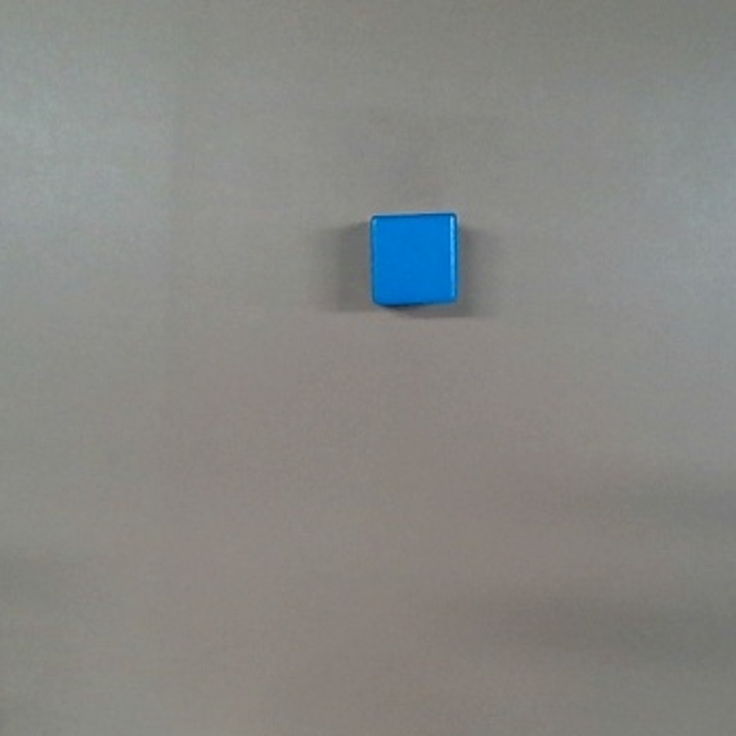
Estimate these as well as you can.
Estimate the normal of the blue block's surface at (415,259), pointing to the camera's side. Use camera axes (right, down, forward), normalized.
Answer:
[0.00, 0.13, -0.99]
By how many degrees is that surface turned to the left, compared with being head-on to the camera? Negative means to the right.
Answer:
-3
